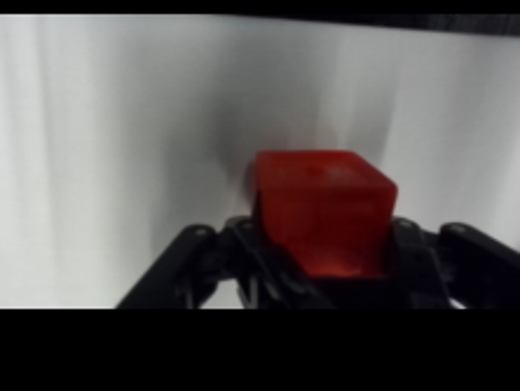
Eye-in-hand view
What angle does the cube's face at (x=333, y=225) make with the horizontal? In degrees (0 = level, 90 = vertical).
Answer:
6 degrees
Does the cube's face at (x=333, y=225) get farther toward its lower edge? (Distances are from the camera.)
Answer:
yes
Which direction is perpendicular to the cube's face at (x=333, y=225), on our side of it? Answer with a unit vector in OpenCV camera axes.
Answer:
[0.05, 0.26, -0.96]
